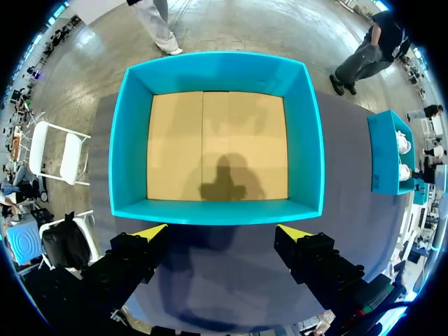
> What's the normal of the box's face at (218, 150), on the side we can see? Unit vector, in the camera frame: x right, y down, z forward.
x=0.02, y=-0.03, z=-1.00
